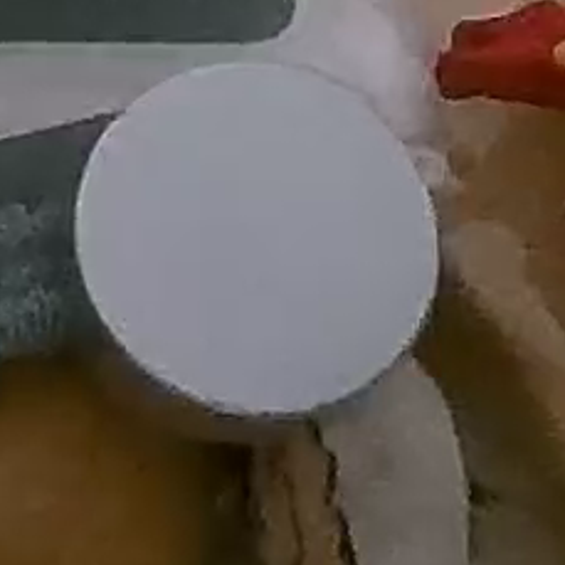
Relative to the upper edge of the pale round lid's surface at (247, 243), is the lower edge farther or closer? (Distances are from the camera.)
Closer
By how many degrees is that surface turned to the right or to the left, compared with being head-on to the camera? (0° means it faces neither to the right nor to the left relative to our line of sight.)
13 degrees right
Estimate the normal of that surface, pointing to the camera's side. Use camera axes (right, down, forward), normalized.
[0.24, -0.18, -0.95]
